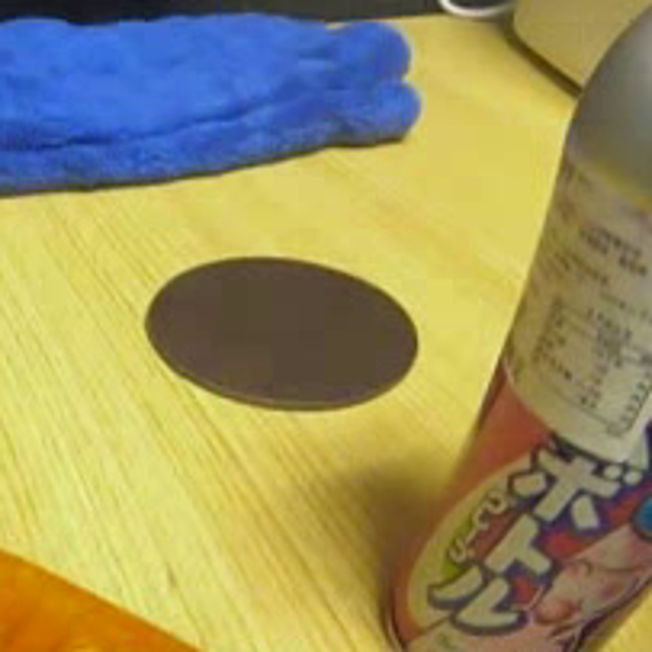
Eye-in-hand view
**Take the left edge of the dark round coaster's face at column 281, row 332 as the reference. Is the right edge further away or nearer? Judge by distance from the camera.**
Further away

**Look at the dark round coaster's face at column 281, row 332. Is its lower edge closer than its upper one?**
Yep

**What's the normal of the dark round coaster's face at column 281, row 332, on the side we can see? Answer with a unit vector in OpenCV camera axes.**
x=0.16, y=-0.83, z=-0.54

